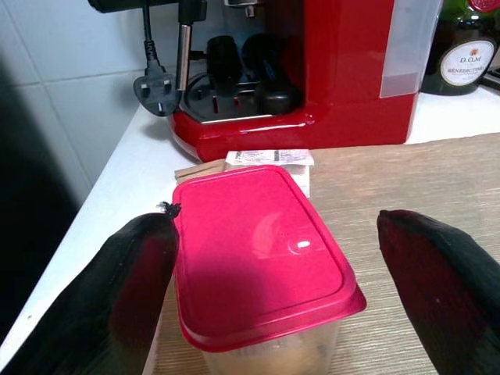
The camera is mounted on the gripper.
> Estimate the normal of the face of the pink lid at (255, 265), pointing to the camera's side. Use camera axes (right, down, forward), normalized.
x=-0.06, y=-0.81, z=-0.59
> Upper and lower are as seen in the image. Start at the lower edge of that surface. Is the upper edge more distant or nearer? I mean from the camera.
More distant
